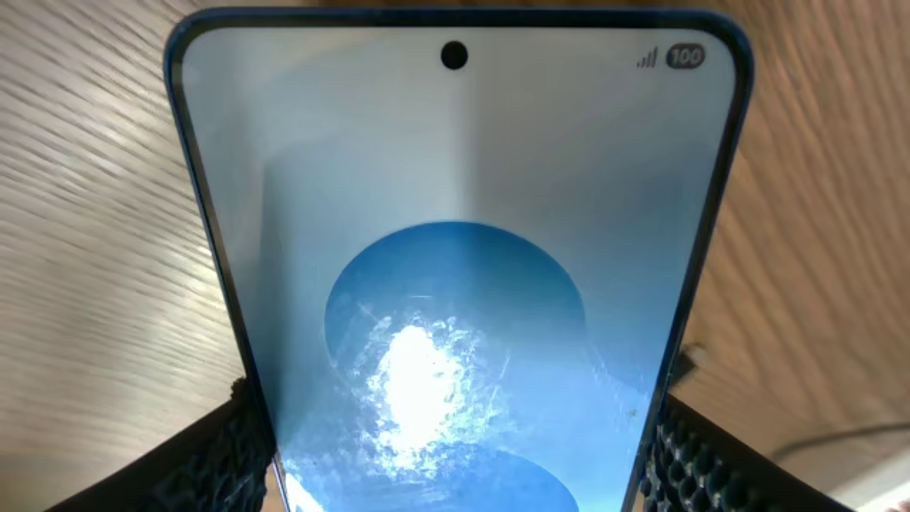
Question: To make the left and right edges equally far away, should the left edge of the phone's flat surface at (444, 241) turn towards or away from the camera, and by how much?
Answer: Turn it 3° towards the camera

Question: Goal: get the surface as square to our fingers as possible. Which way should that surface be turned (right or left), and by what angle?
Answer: Turn it 1° right

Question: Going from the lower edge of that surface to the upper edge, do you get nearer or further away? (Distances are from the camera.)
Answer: Nearer

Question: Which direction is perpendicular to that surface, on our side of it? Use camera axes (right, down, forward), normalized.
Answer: (-0.02, 0.43, -0.90)

